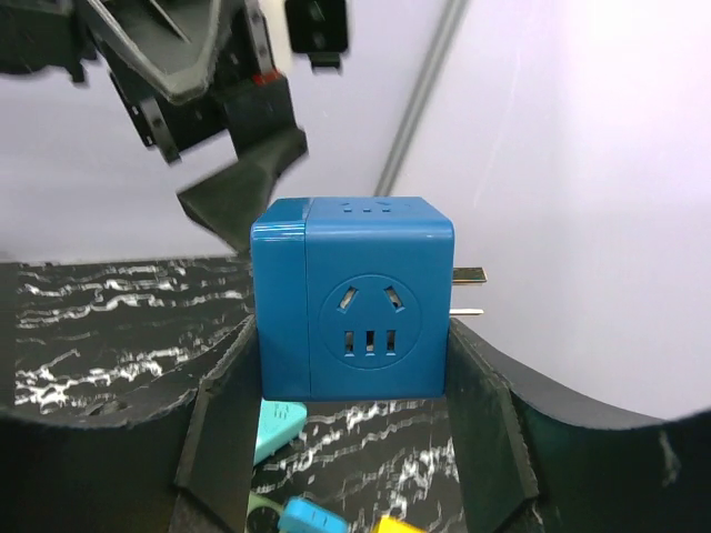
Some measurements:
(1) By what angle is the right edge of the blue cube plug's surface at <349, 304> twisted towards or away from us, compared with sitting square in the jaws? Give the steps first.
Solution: Normal (right, down, forward): (0.02, 0.25, -0.97)
Line between the fingertips: (1.00, -0.01, -0.01)
Result: Away by 2°
